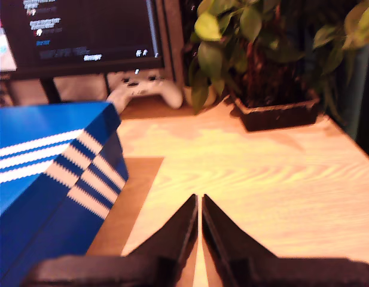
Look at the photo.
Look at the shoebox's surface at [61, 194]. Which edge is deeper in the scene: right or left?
right
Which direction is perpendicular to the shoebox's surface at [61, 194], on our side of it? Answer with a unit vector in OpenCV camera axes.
[0.98, 0.03, -0.18]
